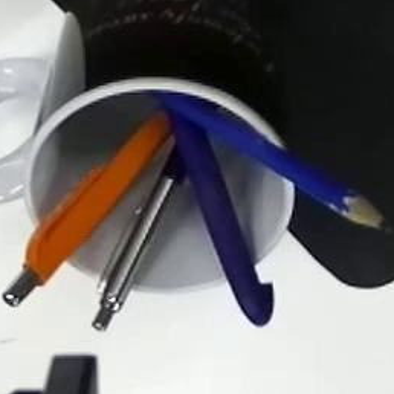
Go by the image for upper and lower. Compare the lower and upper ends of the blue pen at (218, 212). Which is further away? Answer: upper
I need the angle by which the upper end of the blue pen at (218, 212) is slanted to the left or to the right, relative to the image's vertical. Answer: left by 21°
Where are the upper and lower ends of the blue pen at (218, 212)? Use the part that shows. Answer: (174, 99) and (262, 324)
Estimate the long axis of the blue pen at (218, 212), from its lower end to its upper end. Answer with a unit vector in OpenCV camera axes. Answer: x=-0.35, y=-0.91, z=0.24
